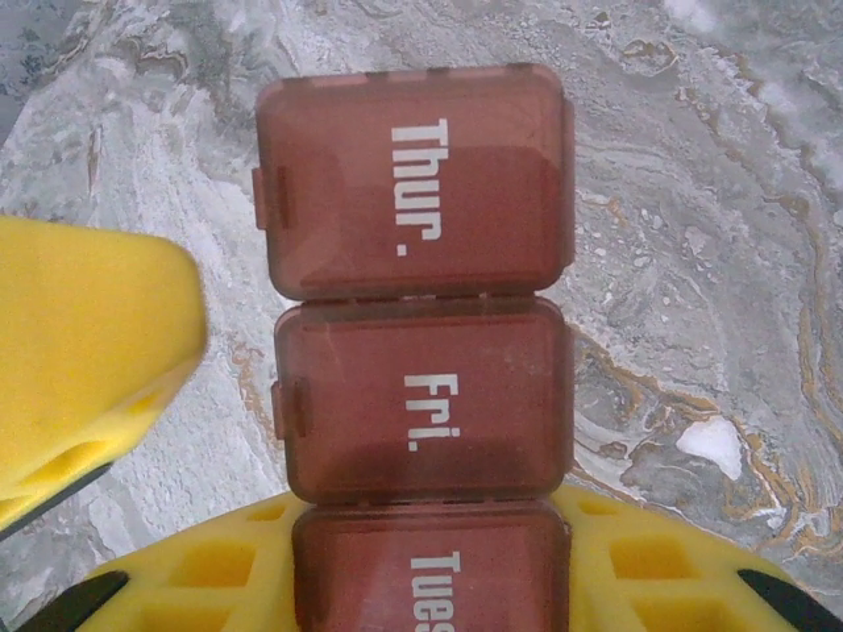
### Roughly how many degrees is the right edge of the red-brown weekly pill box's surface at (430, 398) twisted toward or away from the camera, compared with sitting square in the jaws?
toward the camera by 2°

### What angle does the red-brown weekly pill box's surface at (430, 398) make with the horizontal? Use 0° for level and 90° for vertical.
29°

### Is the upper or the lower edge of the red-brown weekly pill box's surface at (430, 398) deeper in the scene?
the lower edge

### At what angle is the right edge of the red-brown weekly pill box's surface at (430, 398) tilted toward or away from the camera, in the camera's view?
toward the camera by 2°

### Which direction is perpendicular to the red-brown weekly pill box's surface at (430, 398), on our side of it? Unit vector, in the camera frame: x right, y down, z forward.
x=-0.04, y=0.16, z=-0.99

